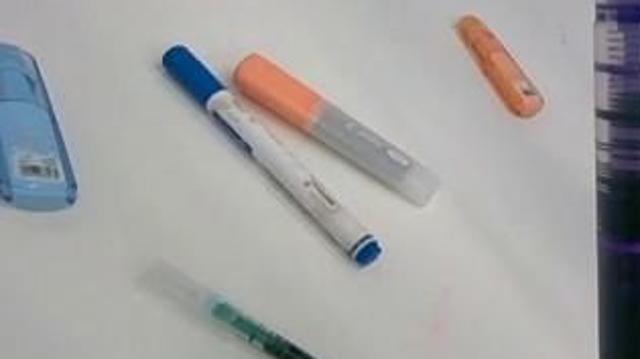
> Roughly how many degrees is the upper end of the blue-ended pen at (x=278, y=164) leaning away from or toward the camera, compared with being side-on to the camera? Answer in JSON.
{"direction": "away", "degrees": 22}
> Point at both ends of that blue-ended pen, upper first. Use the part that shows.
(x=168, y=52) and (x=374, y=260)
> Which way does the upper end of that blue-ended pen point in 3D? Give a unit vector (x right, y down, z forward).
[-0.65, -0.69, 0.33]
